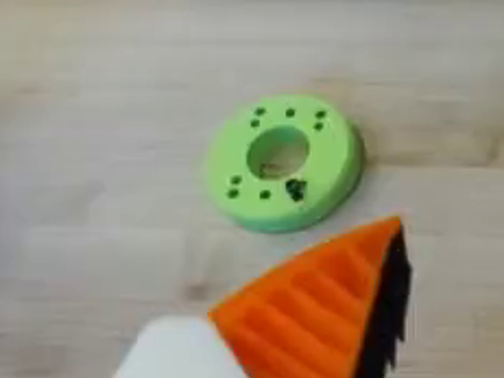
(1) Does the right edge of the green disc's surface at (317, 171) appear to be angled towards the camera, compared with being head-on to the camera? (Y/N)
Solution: Y
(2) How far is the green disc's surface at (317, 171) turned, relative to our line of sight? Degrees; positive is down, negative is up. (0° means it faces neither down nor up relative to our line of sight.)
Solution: -31
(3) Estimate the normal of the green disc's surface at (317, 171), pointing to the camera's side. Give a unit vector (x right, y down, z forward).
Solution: [-0.38, -0.47, -0.80]
